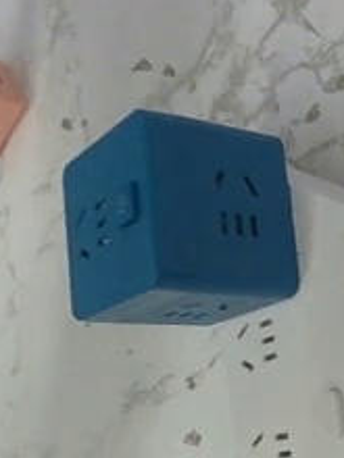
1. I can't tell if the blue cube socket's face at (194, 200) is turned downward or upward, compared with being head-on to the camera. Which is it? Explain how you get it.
Normal (right, down, forward): (0.51, -0.27, -0.81)
Result: up
